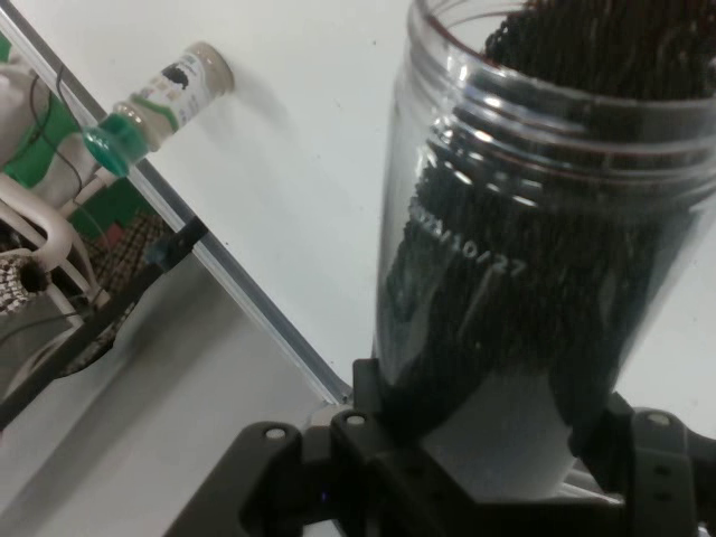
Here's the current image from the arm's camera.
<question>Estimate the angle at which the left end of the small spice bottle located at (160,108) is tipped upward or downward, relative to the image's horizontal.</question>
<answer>Downward by 38 degrees</answer>
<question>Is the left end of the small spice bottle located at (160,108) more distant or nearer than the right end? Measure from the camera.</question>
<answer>Nearer</answer>
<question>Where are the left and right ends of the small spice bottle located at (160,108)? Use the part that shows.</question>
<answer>(95,158) and (223,58)</answer>
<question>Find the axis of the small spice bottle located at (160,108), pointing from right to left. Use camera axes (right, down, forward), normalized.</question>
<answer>(-0.60, 0.67, -0.43)</answer>
